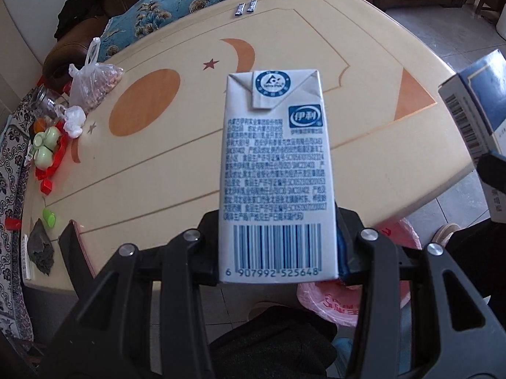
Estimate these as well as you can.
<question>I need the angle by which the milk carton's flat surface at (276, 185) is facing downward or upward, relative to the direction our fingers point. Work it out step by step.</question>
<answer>Normal (right, down, forward): x=-0.11, y=-0.14, z=-0.98
Fingers: x=0.11, y=-0.47, z=0.87
Result: up by 36 degrees</answer>
